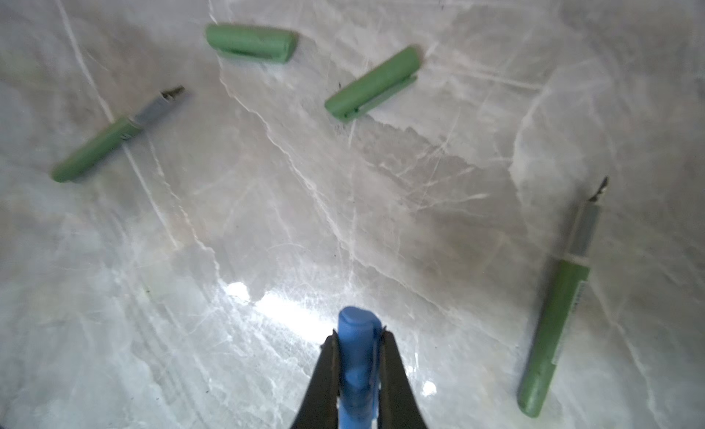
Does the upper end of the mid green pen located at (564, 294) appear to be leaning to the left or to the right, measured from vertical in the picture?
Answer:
Right.
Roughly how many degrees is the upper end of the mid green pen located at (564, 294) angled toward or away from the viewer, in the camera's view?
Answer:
5 deg toward.
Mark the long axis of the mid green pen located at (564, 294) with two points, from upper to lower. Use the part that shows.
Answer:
(601, 176) and (527, 415)
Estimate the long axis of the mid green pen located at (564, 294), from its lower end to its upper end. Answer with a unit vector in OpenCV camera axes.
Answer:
[0.29, -0.96, -0.06]
